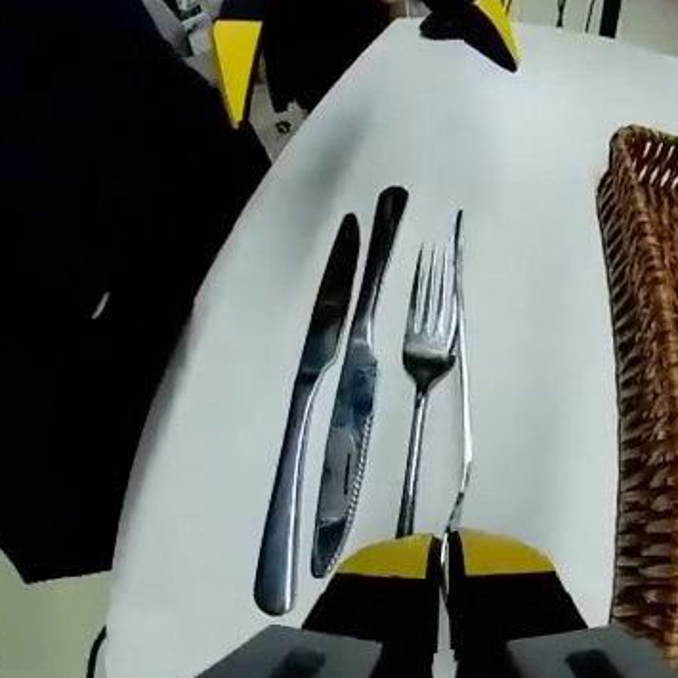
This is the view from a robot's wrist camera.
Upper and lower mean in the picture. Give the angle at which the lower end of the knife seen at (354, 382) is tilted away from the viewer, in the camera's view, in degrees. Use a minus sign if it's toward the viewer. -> -25
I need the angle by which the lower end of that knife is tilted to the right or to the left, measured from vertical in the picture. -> 9 degrees left.
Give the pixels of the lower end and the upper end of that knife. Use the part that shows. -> (330, 579) and (393, 186)
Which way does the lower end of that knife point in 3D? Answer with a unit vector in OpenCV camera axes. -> x=-0.18, y=0.89, z=-0.42
